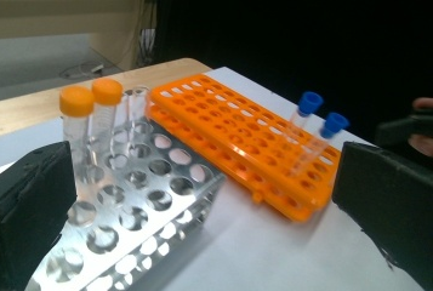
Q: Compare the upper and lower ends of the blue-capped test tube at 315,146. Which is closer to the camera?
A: upper
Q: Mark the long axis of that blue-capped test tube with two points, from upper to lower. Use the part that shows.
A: 342,115 and 290,174
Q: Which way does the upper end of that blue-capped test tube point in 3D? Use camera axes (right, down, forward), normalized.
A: [0.29, -0.65, -0.71]
